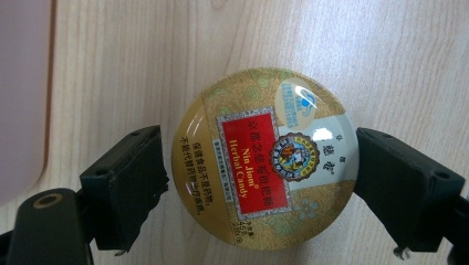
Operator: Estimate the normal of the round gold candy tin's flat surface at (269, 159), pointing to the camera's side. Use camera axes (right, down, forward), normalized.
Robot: [-0.05, 0.11, -0.99]
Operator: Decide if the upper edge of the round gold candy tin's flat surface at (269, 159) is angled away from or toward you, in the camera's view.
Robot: Toward.
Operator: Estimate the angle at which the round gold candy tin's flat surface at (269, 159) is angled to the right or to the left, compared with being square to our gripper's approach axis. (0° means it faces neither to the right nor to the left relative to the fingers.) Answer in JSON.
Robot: {"direction": "left", "degrees": 3}
